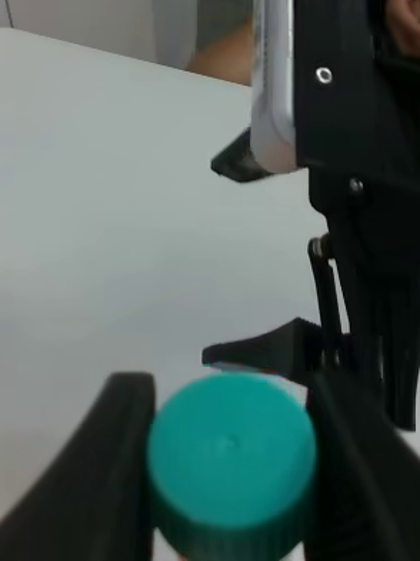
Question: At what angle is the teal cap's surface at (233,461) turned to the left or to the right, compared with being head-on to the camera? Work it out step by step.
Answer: Normal (right, down, forward): x=0.01, y=-0.70, z=-0.72
Result: to the right by 2°

